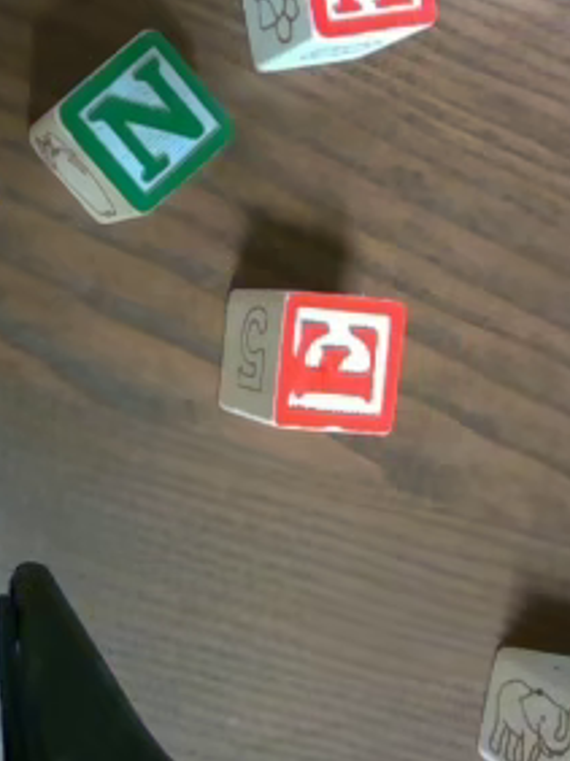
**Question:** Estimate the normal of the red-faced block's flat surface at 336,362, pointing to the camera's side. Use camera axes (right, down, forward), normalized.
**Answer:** [0.44, 0.10, -0.89]

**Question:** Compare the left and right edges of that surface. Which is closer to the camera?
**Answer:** Left.

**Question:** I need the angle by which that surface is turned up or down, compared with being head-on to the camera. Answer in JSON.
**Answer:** {"direction": "down", "degrees": 5}

